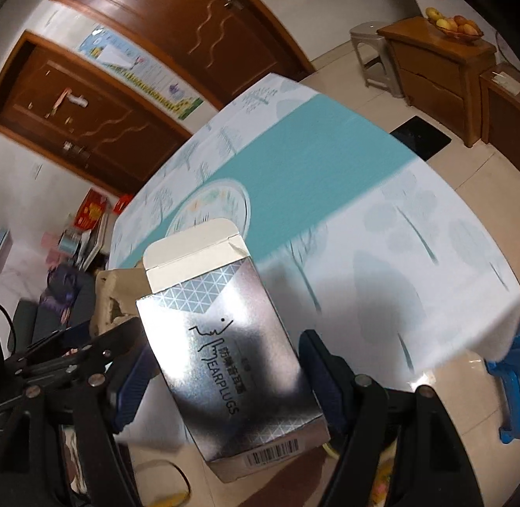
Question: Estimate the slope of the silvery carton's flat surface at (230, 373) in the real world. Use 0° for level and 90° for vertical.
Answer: 40 deg

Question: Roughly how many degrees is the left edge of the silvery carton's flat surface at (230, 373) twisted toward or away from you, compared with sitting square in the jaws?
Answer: 0 deg

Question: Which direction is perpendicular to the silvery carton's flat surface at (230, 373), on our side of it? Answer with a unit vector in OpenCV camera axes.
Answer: x=0.12, y=-0.37, z=-0.92

